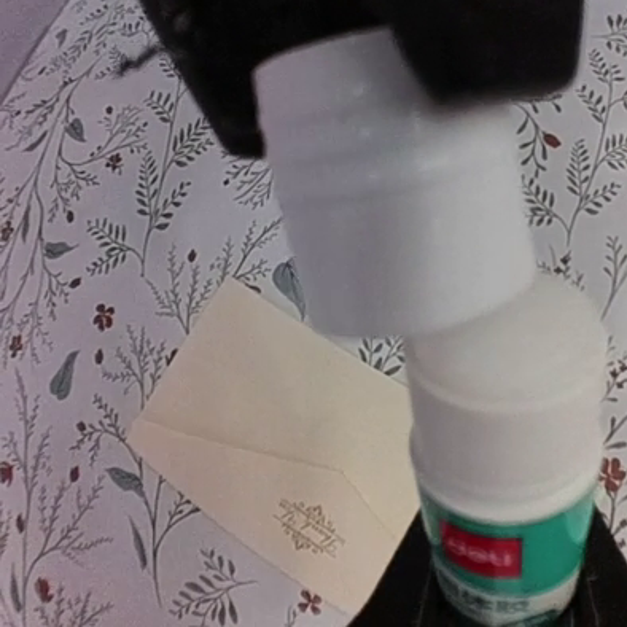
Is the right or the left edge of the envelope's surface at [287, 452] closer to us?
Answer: The right edge.
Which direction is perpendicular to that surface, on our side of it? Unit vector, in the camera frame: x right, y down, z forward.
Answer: x=-0.28, y=-0.28, z=-0.92
